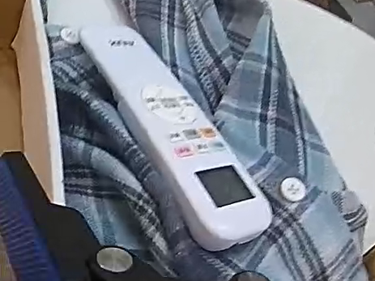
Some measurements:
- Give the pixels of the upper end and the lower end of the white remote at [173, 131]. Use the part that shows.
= [94, 20] and [243, 246]
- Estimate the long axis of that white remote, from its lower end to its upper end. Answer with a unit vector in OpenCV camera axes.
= x=-0.50, y=-0.69, z=0.52
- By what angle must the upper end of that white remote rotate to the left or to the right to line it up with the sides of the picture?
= turn it right by 33°
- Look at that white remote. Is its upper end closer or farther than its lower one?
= farther
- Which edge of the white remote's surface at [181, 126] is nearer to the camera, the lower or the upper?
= lower
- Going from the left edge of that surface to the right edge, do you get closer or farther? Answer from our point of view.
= farther
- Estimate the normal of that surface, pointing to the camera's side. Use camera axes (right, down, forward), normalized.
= x=0.37, y=-0.72, z=-0.59
